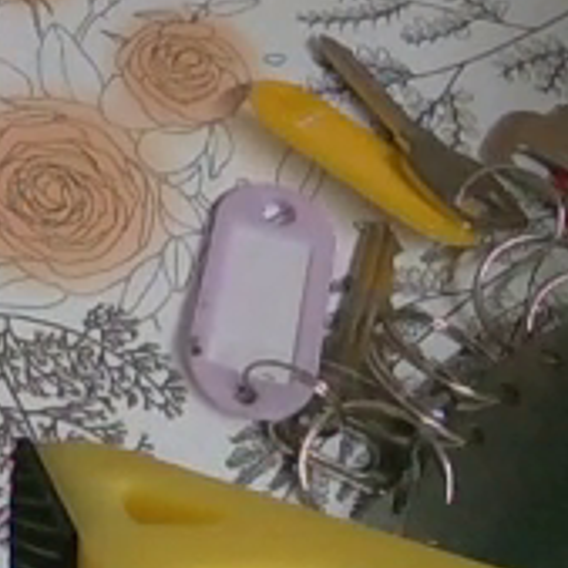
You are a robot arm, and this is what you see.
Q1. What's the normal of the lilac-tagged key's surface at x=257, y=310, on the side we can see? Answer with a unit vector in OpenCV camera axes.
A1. [0.29, -0.50, -0.82]

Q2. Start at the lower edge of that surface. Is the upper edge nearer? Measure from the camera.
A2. Nope.

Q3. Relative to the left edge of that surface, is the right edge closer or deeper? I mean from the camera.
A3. Deeper.

